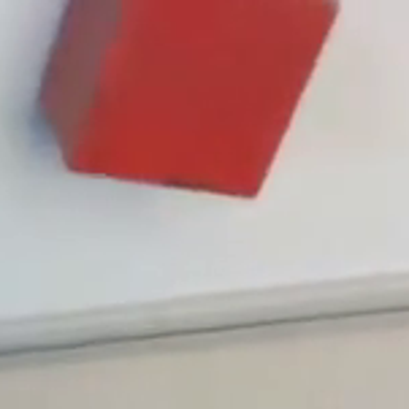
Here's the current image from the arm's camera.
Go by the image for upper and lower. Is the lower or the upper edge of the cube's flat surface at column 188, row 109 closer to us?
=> upper
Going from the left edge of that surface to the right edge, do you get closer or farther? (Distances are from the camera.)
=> farther
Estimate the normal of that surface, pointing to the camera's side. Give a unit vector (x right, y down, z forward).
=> [0.21, 0.46, -0.87]
